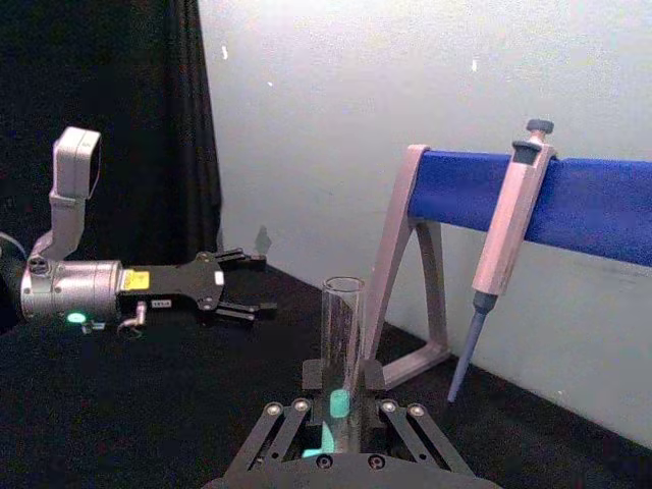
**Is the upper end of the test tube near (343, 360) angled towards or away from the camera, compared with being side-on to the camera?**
Towards

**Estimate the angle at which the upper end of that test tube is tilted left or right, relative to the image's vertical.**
1° right

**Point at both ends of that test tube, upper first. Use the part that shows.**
(344, 277) and (342, 452)

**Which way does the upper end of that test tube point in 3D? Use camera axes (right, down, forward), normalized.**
x=0.00, y=-0.99, z=-0.14

